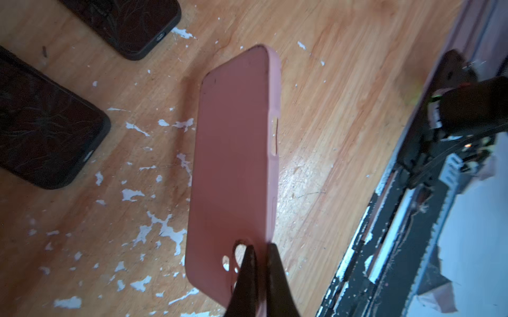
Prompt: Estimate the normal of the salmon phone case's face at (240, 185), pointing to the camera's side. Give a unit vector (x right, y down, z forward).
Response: (-0.67, -0.05, -0.74)

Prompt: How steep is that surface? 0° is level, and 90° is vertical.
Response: 55 deg.

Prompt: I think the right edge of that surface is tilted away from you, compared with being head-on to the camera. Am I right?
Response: No.

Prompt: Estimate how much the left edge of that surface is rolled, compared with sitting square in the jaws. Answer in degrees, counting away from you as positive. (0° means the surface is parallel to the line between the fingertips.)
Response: 42

